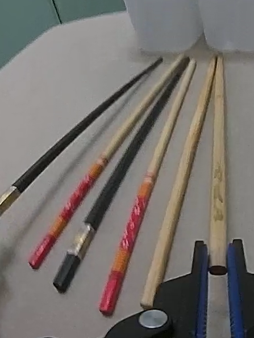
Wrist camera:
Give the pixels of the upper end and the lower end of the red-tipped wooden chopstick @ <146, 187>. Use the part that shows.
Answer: <194, 61> and <104, 314>
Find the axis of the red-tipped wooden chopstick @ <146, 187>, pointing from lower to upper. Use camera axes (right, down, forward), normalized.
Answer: [0.31, -0.70, 0.64]
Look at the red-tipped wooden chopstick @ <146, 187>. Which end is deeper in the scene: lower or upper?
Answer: upper
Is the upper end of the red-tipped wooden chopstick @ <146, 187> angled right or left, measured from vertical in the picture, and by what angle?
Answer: right by 20 degrees
